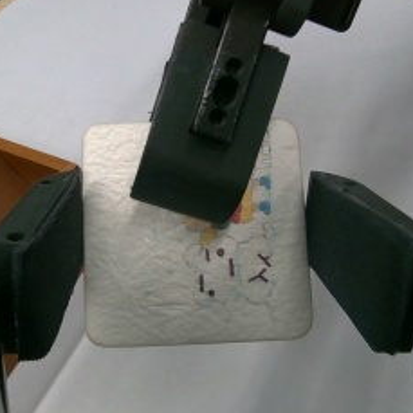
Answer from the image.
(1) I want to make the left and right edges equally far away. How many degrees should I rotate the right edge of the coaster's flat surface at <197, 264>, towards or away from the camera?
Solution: Turn it 3° towards the camera.
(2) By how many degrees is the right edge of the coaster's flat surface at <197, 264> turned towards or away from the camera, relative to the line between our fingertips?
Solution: 1° towards.
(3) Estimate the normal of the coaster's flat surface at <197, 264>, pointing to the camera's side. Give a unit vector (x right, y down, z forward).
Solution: [0.08, -0.09, -0.99]
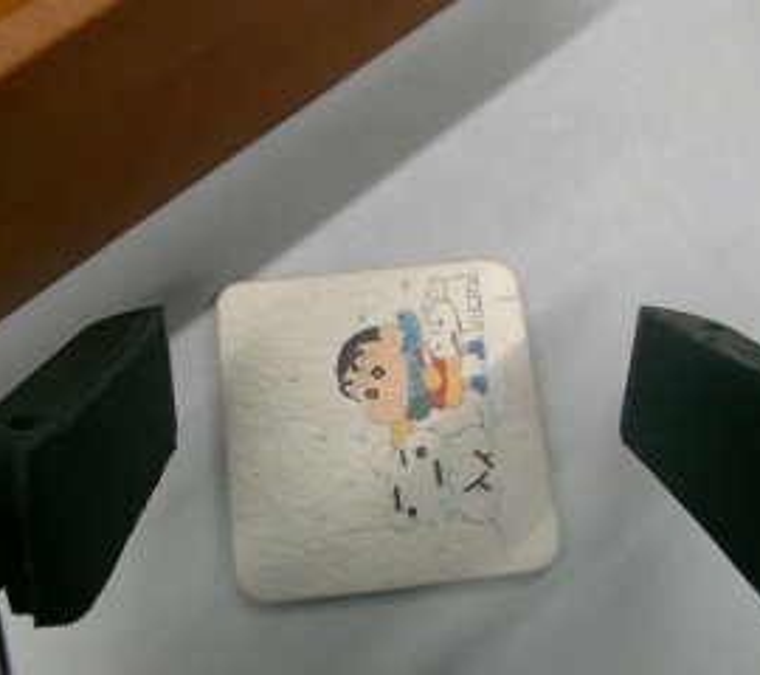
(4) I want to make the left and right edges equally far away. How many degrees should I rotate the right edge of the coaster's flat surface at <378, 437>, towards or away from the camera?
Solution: Turn it 3° towards the camera.
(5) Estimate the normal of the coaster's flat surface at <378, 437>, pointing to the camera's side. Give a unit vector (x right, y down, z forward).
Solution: [0.06, -0.21, -0.98]
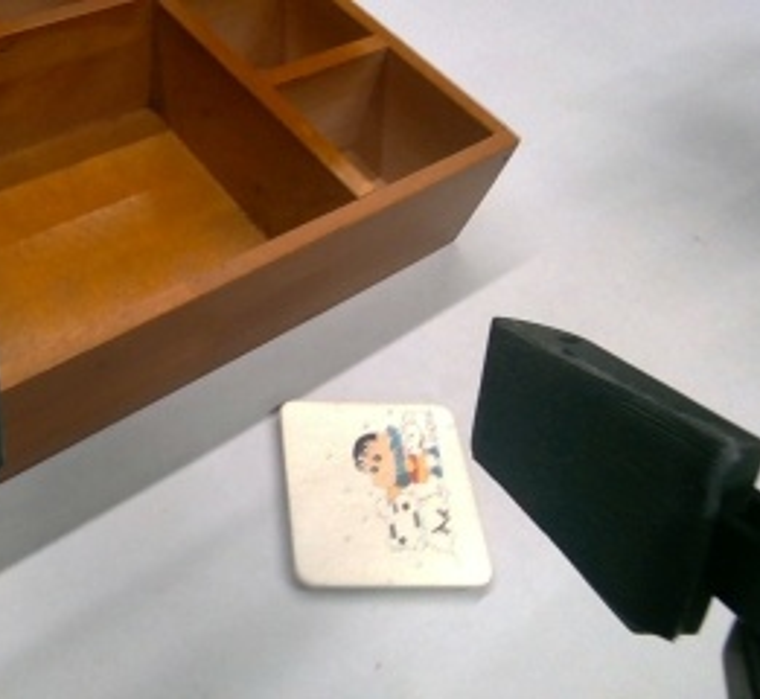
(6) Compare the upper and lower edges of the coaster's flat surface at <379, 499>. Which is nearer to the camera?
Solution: Lower.
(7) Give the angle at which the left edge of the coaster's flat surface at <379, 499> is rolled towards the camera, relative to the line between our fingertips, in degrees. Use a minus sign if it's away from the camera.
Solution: 5
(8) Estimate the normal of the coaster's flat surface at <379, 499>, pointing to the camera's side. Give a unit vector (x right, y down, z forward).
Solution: [0.32, -0.55, -0.78]
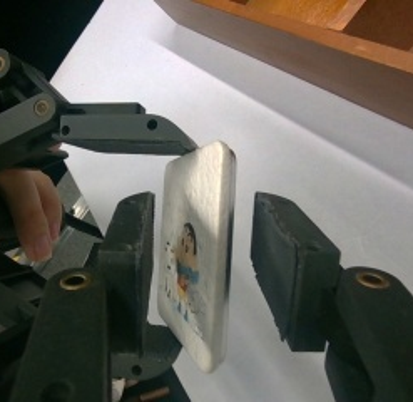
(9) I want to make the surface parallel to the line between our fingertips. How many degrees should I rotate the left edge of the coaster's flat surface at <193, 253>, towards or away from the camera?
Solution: Turn it 70° towards the camera.
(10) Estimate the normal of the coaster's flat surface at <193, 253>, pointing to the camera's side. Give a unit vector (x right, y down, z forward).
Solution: [-0.90, -0.07, -0.43]
